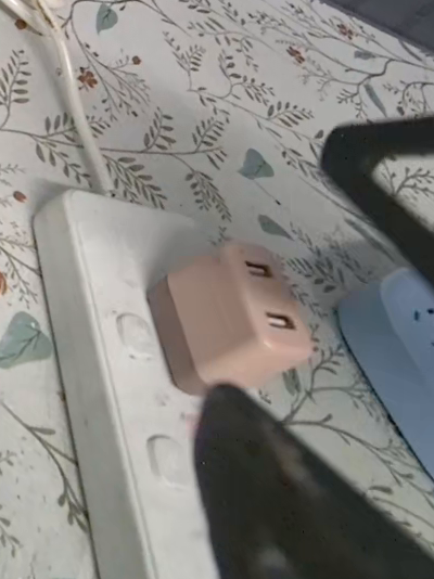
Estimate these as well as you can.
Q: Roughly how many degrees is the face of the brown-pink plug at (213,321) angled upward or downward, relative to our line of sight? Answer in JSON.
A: {"direction": "up", "degrees": 2}
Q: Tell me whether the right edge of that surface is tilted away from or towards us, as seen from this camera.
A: Towards
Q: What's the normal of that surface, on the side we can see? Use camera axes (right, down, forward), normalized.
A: x=-0.67, y=-0.04, z=-0.74
